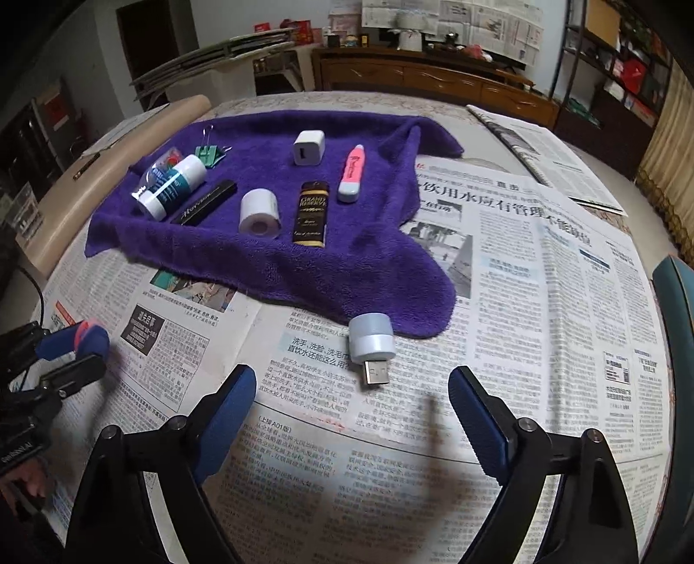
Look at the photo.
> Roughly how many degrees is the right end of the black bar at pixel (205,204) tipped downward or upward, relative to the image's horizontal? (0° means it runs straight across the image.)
38° upward
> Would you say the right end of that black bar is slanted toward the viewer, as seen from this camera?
no
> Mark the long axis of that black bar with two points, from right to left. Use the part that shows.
(235,182) and (177,228)
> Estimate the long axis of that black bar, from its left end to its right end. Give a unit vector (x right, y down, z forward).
x=0.57, y=-0.68, z=0.47
